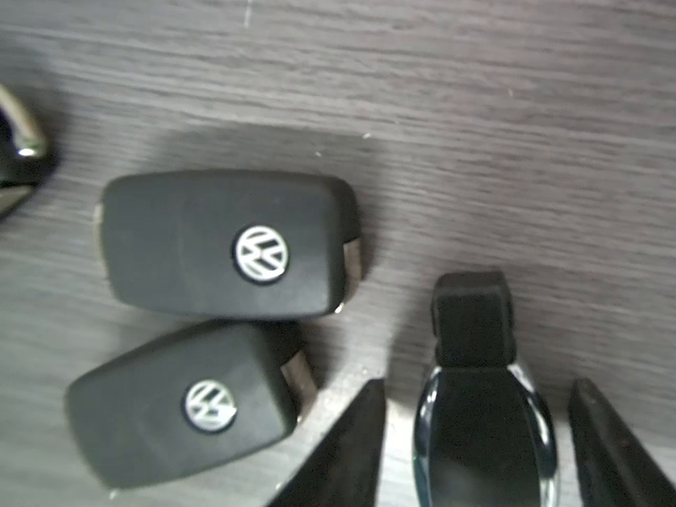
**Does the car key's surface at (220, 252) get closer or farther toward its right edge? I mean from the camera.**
closer

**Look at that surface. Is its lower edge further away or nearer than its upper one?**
further away

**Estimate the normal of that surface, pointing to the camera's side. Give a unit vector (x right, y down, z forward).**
x=-0.46, y=0.24, z=-0.85

